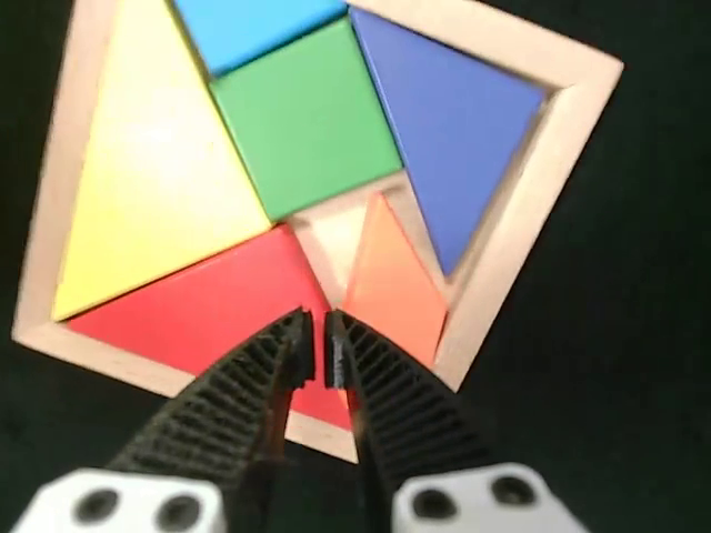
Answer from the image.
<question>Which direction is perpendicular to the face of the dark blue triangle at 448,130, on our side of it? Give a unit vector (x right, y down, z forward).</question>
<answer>[-0.06, 0.32, -0.94]</answer>
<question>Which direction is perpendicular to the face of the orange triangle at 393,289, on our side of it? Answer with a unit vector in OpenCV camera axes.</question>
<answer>[-0.06, 0.31, -0.95]</answer>
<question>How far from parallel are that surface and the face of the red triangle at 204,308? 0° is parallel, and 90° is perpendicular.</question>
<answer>1 degree</answer>
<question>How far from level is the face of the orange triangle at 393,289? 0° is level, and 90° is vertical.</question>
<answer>2 degrees</answer>
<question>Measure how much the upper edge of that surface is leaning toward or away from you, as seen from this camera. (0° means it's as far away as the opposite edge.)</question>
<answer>20 degrees toward</answer>
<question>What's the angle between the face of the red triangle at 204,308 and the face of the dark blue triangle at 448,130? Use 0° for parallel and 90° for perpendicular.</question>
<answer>1 degree</answer>
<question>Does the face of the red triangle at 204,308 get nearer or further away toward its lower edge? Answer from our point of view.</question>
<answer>Further away</answer>
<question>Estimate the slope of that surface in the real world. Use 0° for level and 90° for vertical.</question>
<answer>1 degree</answer>
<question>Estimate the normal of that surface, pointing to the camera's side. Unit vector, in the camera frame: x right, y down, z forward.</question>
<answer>[-0.05, 0.32, -0.94]</answer>
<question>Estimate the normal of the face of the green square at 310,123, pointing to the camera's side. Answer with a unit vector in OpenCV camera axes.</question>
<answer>[-0.05, 0.31, -0.95]</answer>
